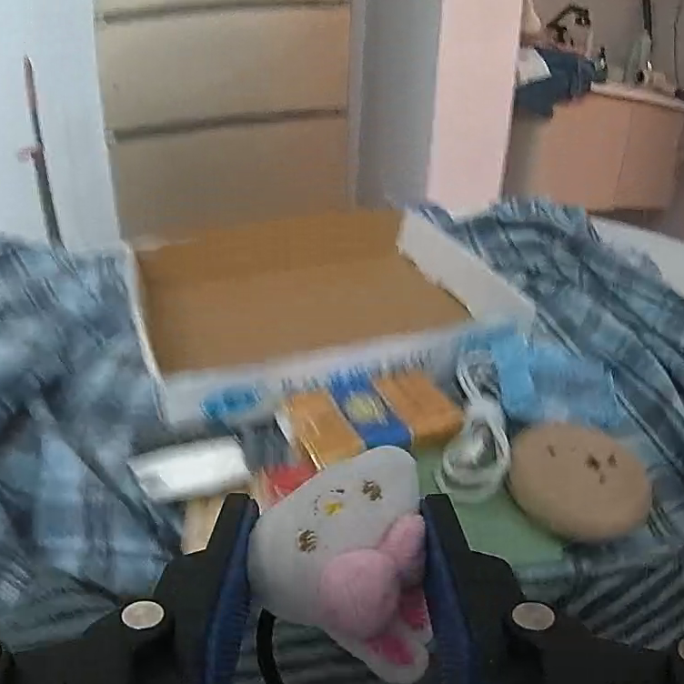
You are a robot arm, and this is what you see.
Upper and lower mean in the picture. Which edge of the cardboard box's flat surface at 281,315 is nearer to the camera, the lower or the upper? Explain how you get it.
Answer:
Normal (right, down, forward): [0.04, -0.82, -0.57]
Result: Lower
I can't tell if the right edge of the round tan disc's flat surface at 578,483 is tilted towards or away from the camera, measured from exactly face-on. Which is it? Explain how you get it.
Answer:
Normal (right, down, forward): [0.09, -0.82, -0.56]
Result: Away
